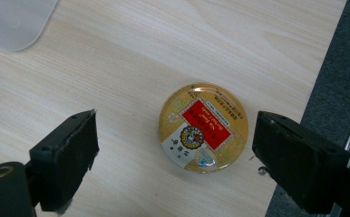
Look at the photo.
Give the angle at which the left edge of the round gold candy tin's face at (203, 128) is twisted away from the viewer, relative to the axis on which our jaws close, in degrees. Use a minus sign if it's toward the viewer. 0
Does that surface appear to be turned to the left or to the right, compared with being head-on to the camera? to the right
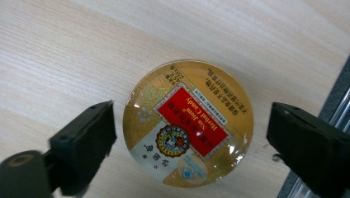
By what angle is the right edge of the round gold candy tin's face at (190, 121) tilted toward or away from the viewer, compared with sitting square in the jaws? away from the viewer by 1 deg
